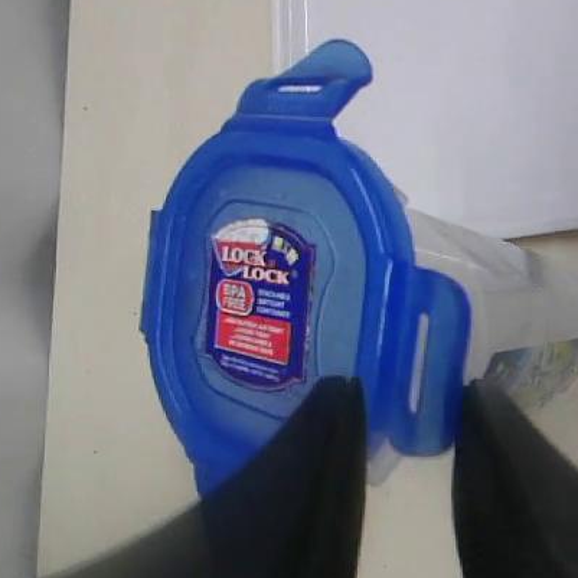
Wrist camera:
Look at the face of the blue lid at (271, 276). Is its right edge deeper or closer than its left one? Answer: closer
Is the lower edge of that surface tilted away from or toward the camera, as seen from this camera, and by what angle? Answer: toward the camera by 3 degrees
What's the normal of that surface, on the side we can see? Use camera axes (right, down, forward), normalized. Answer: x=-0.73, y=-0.02, z=-0.68
